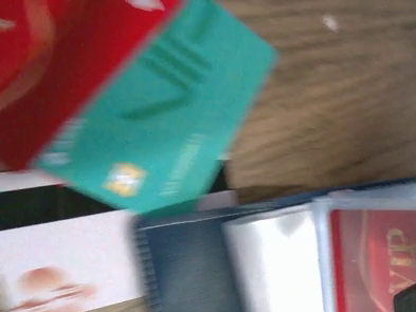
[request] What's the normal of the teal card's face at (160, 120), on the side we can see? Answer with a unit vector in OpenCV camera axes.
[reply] x=0.23, y=0.01, z=-0.97
